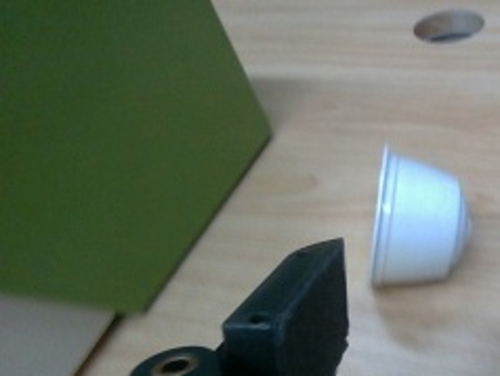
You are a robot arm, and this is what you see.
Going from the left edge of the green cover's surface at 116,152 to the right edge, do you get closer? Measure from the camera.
No
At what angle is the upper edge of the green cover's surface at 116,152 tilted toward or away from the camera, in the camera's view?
0 degrees
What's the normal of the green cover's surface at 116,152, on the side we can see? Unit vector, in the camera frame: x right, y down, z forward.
x=0.80, y=0.05, z=-0.60
